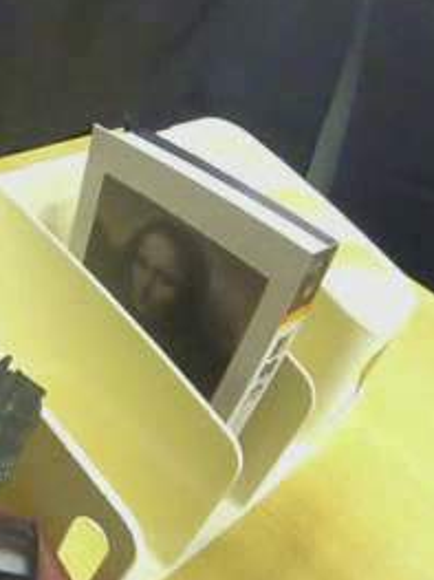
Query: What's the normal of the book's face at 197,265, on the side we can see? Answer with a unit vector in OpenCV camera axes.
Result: x=-0.67, y=0.20, z=-0.72
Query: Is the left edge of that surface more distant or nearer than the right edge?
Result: more distant
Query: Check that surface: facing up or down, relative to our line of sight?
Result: down
